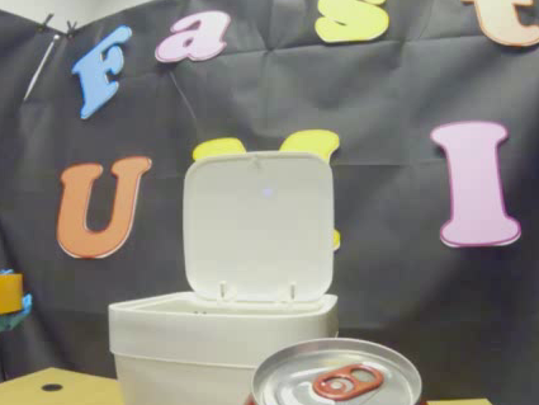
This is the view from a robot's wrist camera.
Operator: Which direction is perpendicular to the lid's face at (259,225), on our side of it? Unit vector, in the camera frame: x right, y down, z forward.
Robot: (-0.24, -0.08, -0.97)
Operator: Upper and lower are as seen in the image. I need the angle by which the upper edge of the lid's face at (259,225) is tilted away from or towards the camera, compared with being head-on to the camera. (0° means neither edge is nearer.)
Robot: away by 1°
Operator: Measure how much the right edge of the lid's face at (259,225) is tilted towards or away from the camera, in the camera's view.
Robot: towards by 15°
